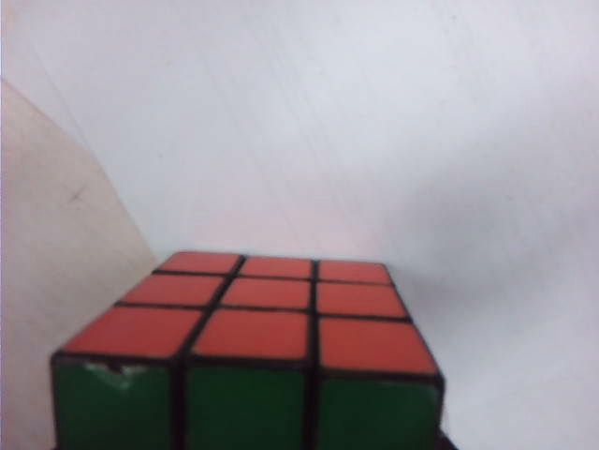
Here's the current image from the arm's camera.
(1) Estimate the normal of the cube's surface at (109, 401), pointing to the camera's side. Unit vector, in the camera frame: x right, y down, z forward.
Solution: (-0.04, 0.24, -0.97)
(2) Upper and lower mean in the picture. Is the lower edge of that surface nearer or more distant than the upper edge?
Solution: More distant.
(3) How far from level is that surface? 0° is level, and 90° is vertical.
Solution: 2°.
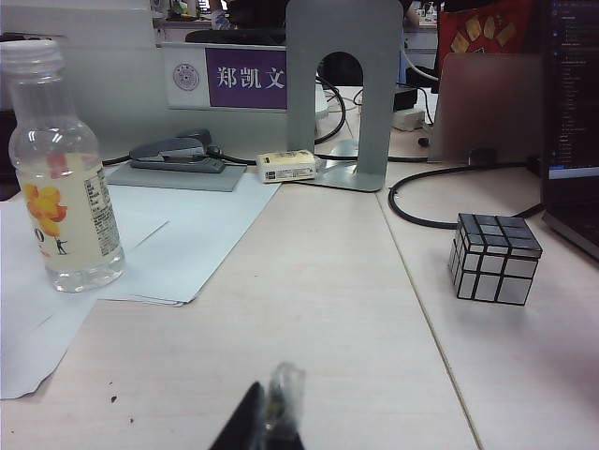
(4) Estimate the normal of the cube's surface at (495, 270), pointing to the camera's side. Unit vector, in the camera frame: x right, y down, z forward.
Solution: (-0.16, 0.48, -0.86)
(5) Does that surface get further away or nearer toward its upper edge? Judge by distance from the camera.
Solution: Nearer.
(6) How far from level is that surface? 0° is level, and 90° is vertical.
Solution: 90°.
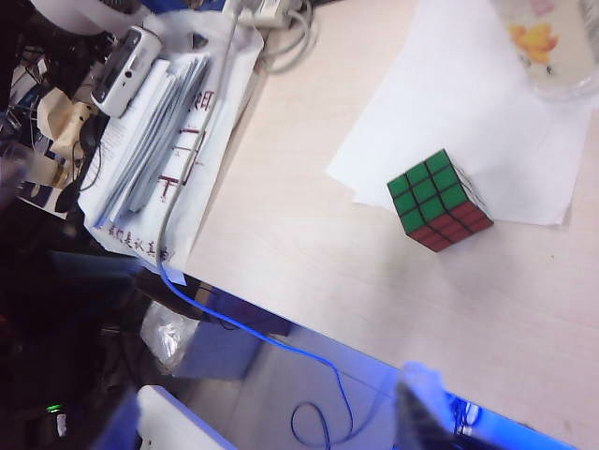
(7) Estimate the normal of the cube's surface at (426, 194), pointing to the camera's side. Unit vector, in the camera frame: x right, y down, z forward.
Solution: (-0.64, -0.34, -0.69)
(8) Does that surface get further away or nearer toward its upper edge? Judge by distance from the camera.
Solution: Further away.
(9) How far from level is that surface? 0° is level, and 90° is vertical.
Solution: 1°.
